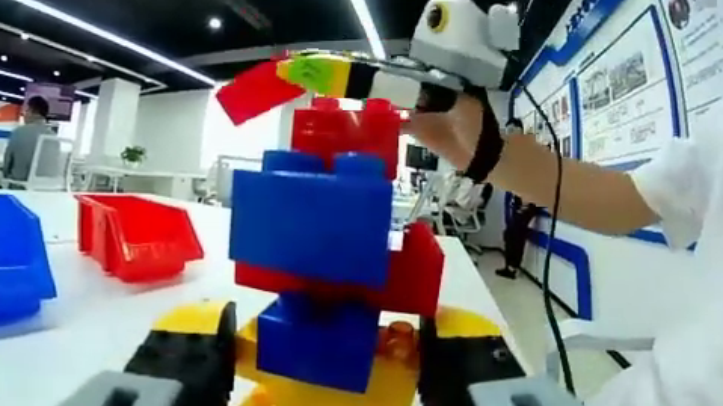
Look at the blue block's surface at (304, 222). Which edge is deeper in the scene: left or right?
The left edge
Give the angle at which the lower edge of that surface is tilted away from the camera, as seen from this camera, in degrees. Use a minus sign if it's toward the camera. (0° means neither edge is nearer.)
7
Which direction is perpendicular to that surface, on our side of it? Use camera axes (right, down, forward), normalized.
x=-0.17, y=0.07, z=-0.98
